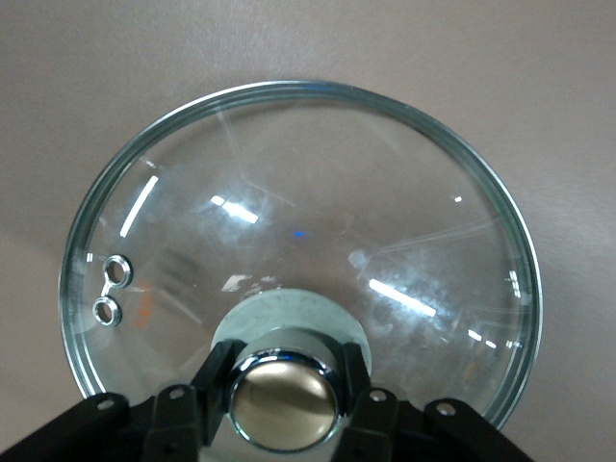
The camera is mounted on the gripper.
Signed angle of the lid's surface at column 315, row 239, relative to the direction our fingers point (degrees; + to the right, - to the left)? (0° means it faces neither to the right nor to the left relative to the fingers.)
-4
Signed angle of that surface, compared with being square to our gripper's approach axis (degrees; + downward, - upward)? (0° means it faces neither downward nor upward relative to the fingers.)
9
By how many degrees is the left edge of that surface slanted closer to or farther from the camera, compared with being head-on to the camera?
3 deg farther from the camera
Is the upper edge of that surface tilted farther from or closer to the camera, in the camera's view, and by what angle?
15 deg closer to the camera
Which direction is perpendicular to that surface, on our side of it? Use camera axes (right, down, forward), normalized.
x=-0.07, y=0.24, z=-0.97
